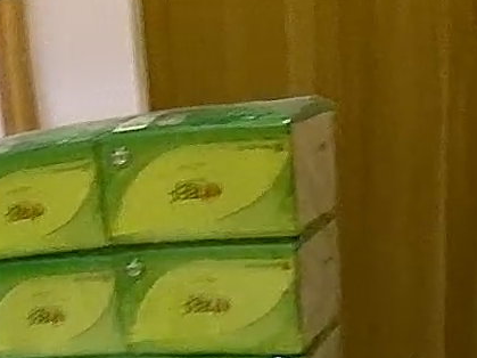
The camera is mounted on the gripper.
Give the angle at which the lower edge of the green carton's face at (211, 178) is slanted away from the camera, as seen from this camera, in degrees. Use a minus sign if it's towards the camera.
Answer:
9
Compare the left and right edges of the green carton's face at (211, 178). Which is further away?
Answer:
Left.
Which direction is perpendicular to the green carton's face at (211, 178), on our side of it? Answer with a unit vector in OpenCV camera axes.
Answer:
[-0.35, 0.15, -0.93]
